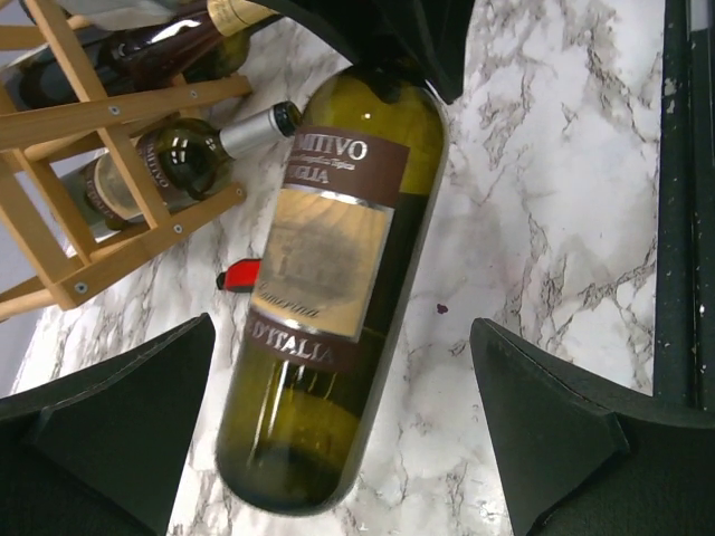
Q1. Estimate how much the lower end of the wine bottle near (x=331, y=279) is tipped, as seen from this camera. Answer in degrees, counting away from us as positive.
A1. 6

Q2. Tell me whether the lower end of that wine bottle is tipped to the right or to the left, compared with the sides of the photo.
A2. Left

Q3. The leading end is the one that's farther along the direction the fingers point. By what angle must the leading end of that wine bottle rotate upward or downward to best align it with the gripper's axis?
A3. Turn it down by 43 deg

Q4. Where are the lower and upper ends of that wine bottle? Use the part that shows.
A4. (x=278, y=513) and (x=383, y=53)

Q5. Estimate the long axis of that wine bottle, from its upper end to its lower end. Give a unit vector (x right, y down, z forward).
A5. [-0.23, 0.97, 0.04]

